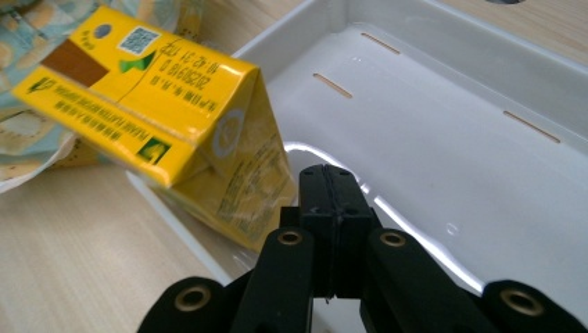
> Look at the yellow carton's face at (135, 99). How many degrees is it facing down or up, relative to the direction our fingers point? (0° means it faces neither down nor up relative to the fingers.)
40 deg up
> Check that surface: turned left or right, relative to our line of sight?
Left
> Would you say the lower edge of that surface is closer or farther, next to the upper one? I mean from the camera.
Closer
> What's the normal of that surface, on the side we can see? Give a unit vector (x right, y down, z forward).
x=-0.10, y=-0.38, z=-0.92
